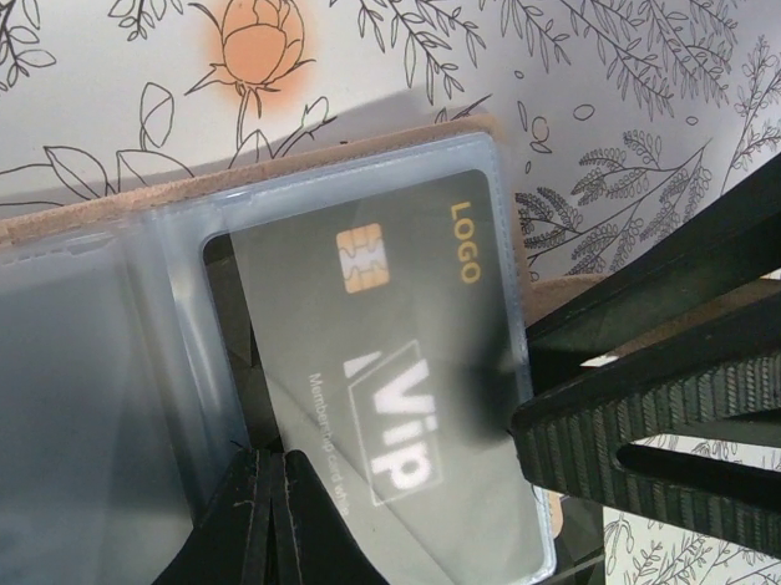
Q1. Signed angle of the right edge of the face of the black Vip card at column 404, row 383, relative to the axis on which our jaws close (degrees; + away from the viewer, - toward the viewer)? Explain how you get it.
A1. Normal (right, down, forward): (0.51, 0.15, -0.84)
Line between the fingertips: (0.98, -0.02, 0.21)
Result: 19

